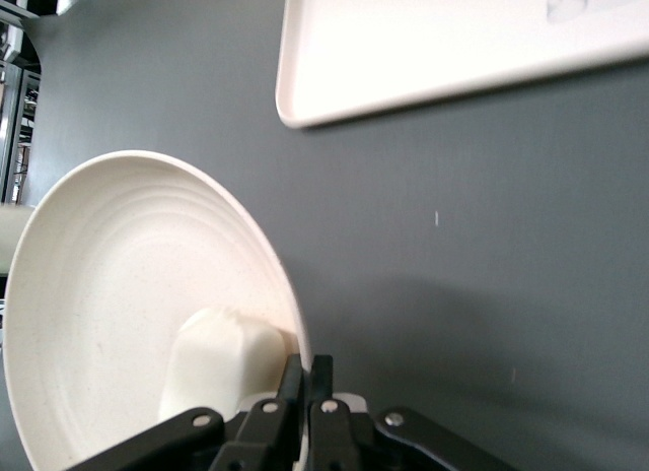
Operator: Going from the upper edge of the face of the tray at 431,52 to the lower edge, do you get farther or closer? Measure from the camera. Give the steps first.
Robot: Normal (right, down, forward): [-0.66, -0.11, -0.75]
Result: Closer.
